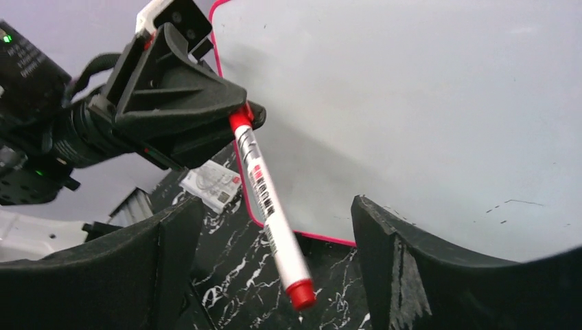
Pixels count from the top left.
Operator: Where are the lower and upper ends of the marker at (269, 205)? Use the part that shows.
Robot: (306, 308) and (233, 107)
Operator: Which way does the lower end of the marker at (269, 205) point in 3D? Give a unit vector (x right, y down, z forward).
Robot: x=0.33, y=0.69, z=-0.65
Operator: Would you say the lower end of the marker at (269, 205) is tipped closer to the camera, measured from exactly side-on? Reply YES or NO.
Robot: YES
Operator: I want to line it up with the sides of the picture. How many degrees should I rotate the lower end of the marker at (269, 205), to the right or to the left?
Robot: turn it 20° left
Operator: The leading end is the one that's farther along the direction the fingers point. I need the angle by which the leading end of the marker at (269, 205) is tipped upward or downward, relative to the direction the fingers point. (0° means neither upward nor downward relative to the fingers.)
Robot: 3° down
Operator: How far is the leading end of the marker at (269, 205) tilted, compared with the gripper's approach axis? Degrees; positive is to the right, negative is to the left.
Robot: -19
